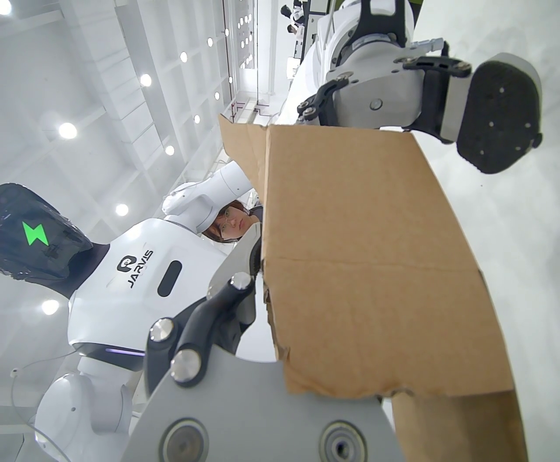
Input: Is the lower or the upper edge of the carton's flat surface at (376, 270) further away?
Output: upper
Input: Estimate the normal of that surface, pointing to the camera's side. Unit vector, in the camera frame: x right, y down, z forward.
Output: x=0.02, y=-0.54, z=-0.84
